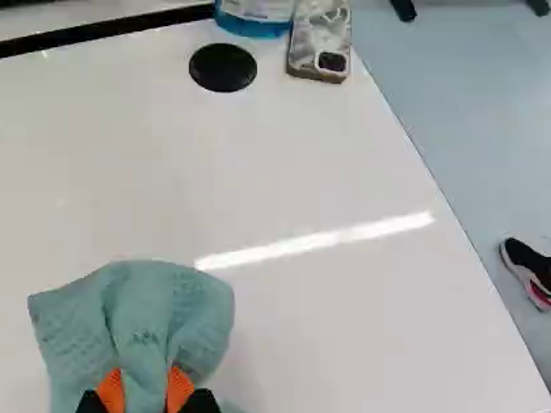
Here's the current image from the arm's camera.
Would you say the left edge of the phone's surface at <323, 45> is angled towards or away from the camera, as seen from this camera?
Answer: Towards.
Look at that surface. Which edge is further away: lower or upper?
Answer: Upper.
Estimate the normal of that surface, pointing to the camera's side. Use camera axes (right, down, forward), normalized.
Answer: [0.33, -0.55, -0.77]
